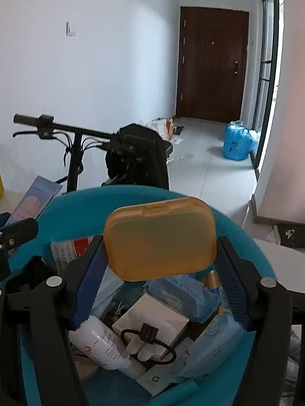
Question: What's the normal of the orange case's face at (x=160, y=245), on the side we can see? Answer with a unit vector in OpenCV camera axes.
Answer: [0.00, 0.24, -0.97]

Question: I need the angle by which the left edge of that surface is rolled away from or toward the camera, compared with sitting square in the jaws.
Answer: 1 deg toward.

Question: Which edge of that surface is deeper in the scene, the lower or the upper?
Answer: Lower.

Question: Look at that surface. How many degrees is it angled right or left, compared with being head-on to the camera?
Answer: 2 deg right.

